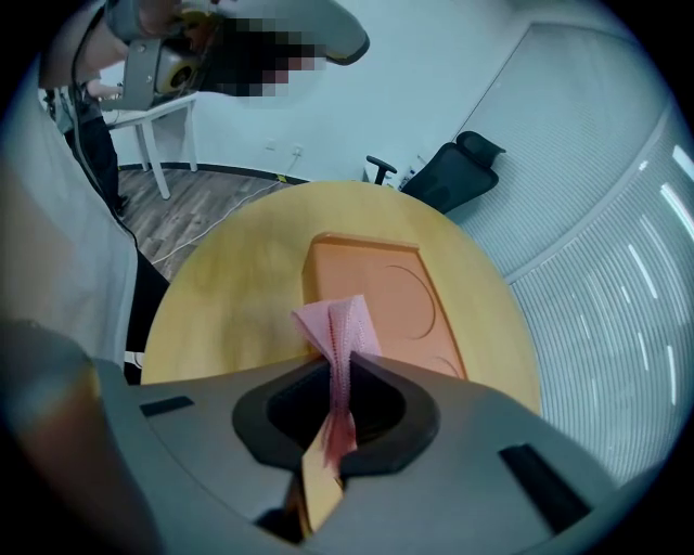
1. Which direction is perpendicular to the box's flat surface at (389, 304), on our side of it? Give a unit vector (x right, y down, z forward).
[0.35, -0.49, -0.80]
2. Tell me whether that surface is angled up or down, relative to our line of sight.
up
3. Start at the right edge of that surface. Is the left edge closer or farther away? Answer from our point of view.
closer
